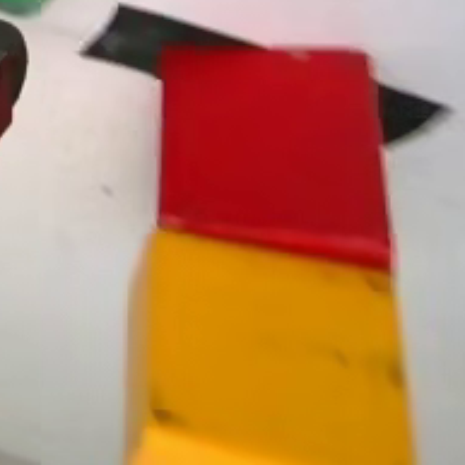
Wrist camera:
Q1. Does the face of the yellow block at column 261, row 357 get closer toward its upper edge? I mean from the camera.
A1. no

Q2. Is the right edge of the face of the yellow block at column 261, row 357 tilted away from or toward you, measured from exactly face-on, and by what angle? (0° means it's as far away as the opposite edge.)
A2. 12° away

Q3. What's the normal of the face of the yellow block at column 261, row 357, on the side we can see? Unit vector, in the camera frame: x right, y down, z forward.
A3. (0.18, -0.38, -0.91)

